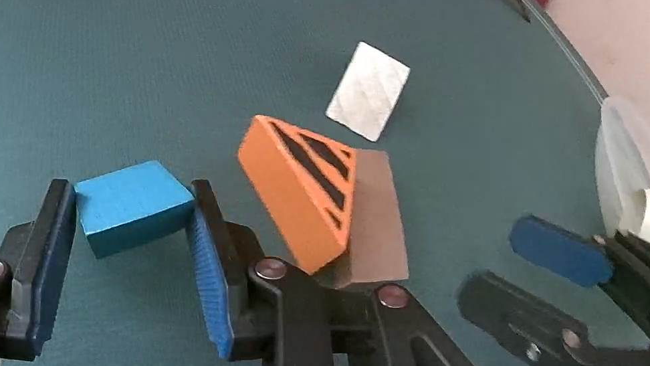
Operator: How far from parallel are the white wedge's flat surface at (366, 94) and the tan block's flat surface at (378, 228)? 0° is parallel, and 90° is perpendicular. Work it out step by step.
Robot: Normal (right, down, forward): x=0.07, y=0.17, z=-0.98
Other normal: x=0.42, y=-0.48, z=-0.77
Result: 45°
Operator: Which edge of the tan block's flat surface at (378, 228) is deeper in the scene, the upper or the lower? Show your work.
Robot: Normal (right, down, forward): x=0.42, y=-0.48, z=-0.77
Result: upper
